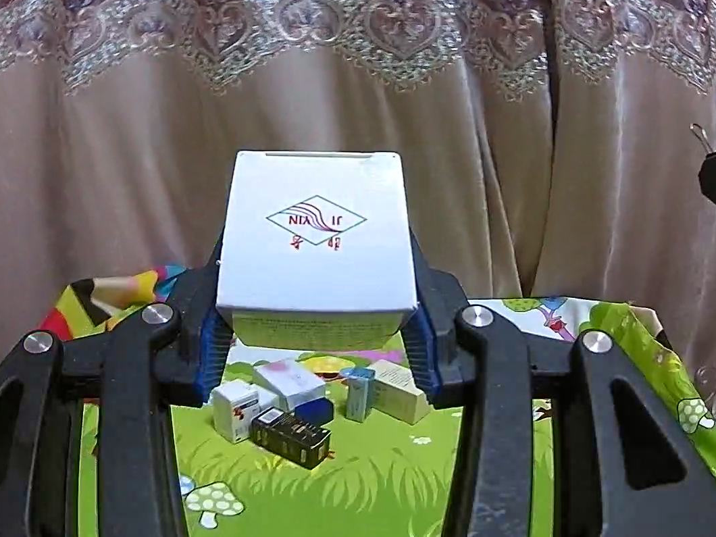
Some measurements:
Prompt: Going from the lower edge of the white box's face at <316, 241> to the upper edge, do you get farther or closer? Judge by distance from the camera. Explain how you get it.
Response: Normal (right, down, forward): x=0.06, y=-0.34, z=-0.94
Result: Farther.

